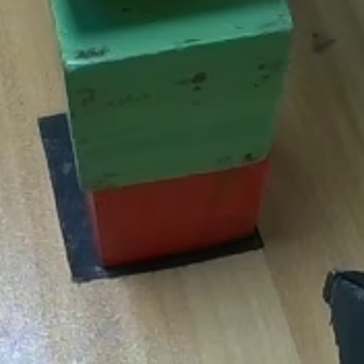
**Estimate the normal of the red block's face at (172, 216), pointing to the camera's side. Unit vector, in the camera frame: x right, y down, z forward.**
(0.25, 0.82, -0.51)

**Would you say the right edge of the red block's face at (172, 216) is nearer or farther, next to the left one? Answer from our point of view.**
Farther

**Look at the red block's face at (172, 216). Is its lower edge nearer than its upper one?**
No

